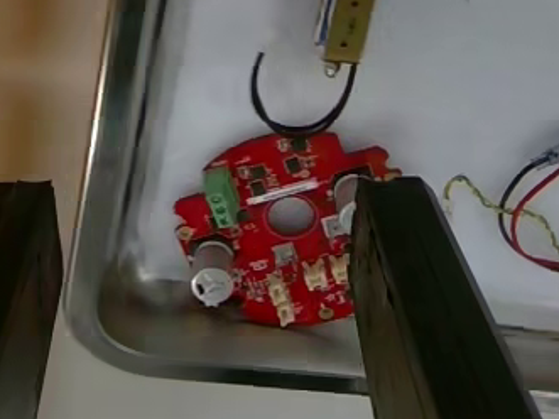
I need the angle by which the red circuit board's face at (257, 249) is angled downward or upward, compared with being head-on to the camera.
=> downward by 43 deg
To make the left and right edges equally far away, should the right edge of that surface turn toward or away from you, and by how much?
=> turn it toward me by 3 deg
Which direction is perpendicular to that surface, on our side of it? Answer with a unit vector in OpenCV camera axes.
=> x=0.06, y=0.64, z=-0.77
